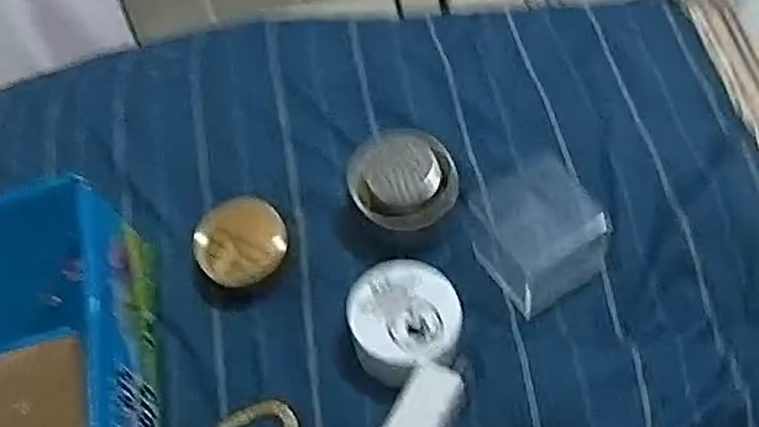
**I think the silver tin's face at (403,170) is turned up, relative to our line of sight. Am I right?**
Yes

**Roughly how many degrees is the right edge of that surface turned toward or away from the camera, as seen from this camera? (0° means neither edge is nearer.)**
Toward by 1°

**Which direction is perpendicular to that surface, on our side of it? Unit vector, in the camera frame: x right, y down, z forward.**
x=-0.04, y=-0.49, z=-0.87

